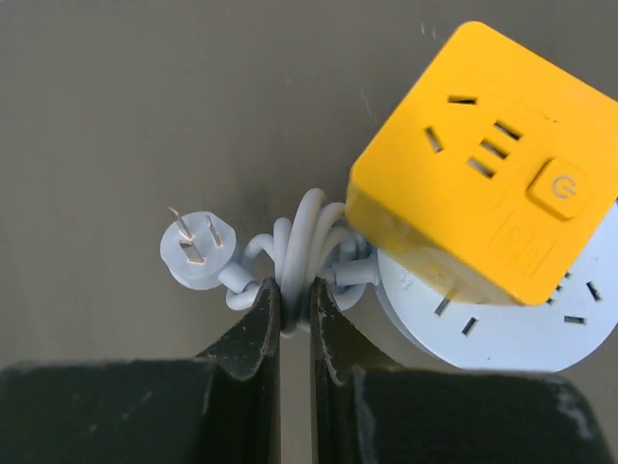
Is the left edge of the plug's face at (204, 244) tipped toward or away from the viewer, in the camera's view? Away from the viewer.
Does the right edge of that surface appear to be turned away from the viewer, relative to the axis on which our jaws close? No.
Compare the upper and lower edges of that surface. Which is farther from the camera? The upper edge.
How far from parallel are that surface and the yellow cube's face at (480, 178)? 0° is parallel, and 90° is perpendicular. 7°.
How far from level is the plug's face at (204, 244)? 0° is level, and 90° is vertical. 14°.
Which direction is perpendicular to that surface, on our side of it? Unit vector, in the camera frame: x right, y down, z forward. x=-0.14, y=-0.23, z=-0.96
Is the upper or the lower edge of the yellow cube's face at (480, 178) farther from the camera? The upper edge.
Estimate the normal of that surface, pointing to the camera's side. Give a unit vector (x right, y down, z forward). x=-0.15, y=-0.11, z=-0.98
